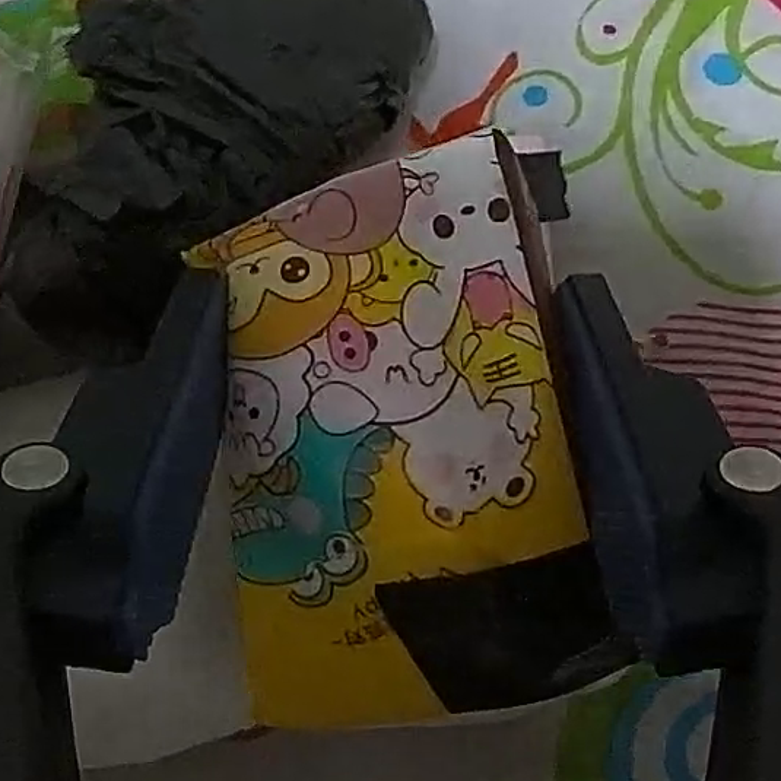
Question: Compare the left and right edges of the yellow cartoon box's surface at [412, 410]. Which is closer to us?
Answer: The right edge.

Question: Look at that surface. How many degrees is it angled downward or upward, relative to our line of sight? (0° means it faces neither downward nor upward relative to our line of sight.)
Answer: Upward by 9 degrees.

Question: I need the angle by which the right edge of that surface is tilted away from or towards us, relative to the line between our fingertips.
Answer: Towards us by 15 degrees.

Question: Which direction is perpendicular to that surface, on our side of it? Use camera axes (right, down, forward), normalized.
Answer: (-0.26, -0.18, -0.95)

